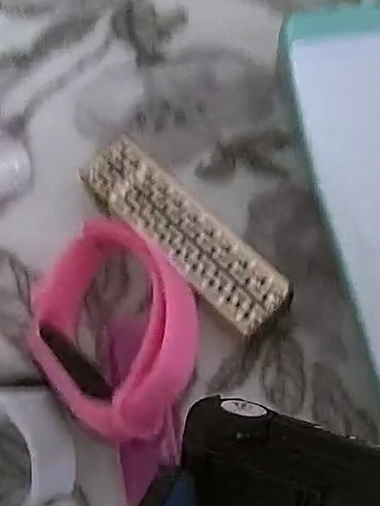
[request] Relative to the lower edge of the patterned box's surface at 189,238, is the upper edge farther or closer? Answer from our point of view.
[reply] Farther
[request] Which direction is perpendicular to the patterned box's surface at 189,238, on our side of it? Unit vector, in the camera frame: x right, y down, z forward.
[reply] x=-0.09, y=-0.39, z=-0.92
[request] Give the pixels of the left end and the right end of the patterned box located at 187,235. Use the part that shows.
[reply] 100,150 and 276,319
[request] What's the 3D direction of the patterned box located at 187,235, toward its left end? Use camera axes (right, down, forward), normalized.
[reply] x=-0.68, y=-0.65, z=0.36
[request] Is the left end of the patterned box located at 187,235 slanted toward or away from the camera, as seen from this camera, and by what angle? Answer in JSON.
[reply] {"direction": "away", "degrees": 23}
